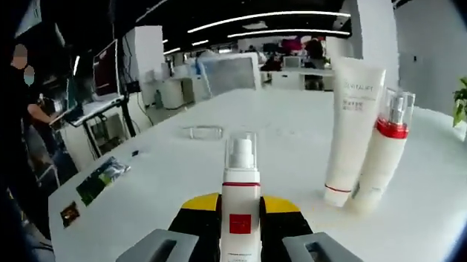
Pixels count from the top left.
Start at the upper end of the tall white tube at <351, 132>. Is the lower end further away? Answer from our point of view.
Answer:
Yep
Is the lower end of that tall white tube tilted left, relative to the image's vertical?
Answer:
Yep
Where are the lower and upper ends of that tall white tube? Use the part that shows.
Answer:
<331, 204> and <355, 58>
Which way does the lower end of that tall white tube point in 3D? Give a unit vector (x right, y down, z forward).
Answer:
(0.11, 0.92, 0.37)
